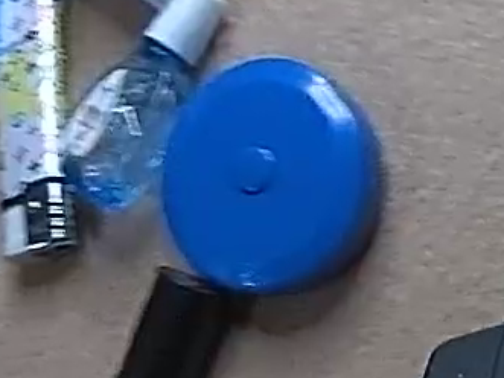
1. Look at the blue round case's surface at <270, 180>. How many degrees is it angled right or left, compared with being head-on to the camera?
26 deg left
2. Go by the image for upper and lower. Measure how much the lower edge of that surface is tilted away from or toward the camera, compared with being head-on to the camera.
10 deg toward the camera
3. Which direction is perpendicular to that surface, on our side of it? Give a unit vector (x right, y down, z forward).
x=-0.46, y=-0.14, z=-0.88
